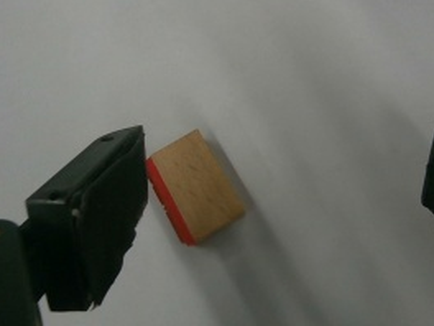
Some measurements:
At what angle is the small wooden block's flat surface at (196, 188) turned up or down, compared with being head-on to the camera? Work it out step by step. Normal (right, down, forward): x=-0.08, y=-0.21, z=-0.97
Result: Up by 8°
